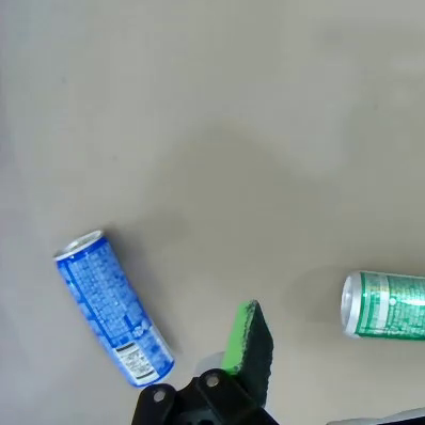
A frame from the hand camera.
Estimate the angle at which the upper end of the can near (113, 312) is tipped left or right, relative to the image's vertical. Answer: Left by 31 degrees
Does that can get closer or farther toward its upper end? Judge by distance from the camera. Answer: Closer
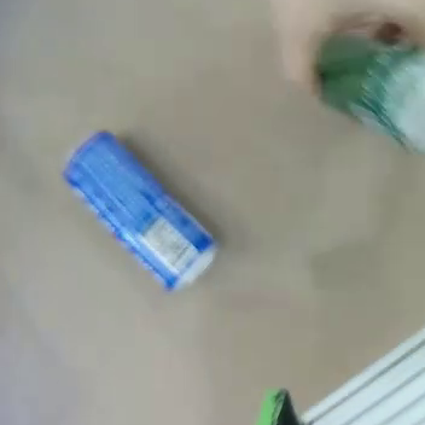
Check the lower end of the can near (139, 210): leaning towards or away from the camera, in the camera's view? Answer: Towards the camera
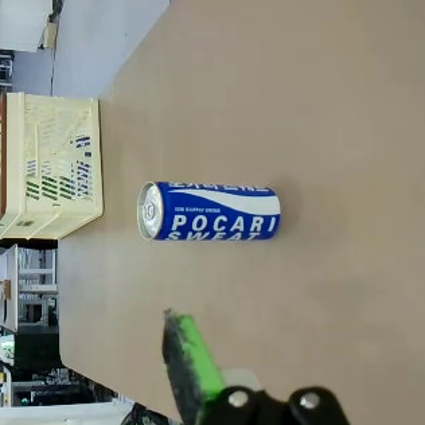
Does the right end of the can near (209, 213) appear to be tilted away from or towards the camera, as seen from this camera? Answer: Away from the camera
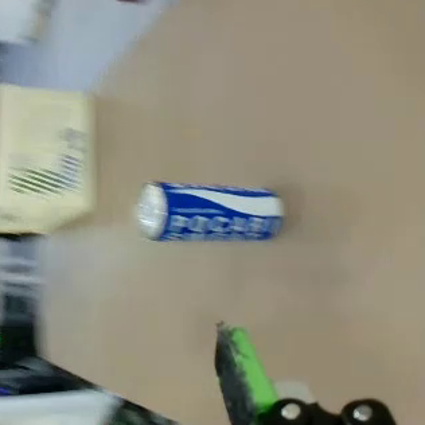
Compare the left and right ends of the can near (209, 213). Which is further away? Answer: The right end
